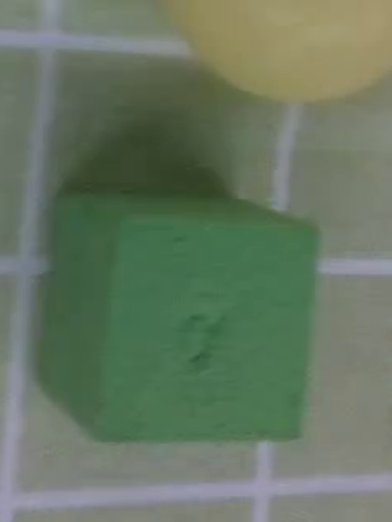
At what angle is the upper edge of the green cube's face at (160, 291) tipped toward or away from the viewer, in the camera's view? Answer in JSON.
{"direction": "toward", "degrees": 10}
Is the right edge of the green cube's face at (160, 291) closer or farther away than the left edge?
Farther away
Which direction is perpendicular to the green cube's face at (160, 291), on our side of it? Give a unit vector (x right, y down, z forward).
x=0.39, y=0.14, z=-0.91
